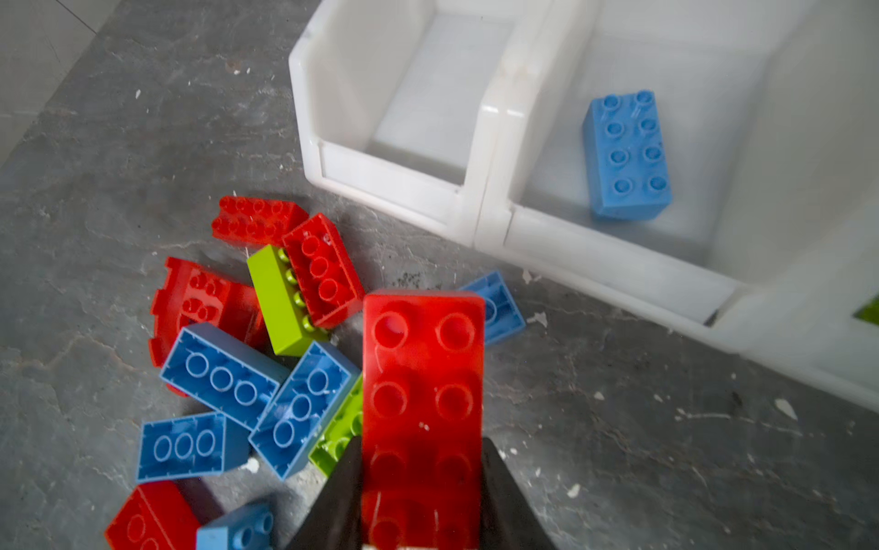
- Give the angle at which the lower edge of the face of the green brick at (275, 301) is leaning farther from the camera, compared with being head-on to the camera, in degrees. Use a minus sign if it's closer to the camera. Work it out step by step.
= Normal (right, down, forward): (-0.18, -0.26, -0.95)
Result: -14
